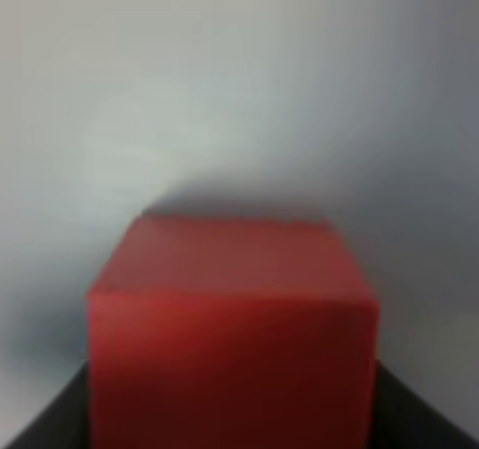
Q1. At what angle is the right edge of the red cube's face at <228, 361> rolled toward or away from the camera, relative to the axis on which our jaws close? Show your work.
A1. Normal (right, down, forward): x=0.00, y=0.27, z=-0.96
Line between the fingertips: x=1.00, y=-0.01, z=0.07
Result: Toward the camera by 4°.

